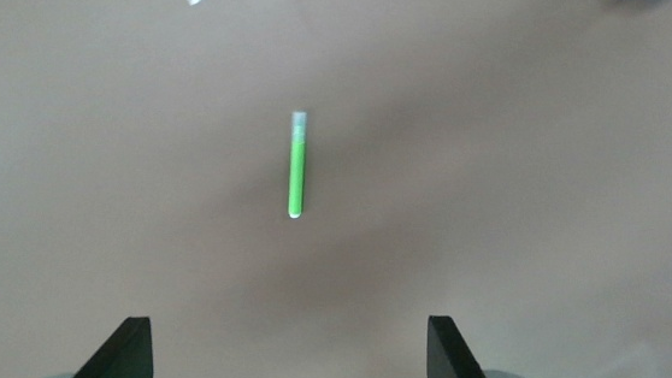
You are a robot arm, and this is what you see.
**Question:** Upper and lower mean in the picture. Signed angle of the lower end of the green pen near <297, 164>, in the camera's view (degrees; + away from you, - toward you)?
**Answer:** 15

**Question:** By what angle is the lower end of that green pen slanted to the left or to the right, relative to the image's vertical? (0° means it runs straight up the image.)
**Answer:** Left by 3 degrees

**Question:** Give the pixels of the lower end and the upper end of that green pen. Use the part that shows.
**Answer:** <294, 218> and <300, 111>

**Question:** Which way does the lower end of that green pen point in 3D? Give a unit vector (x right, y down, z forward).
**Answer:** x=-0.07, y=0.95, z=0.30

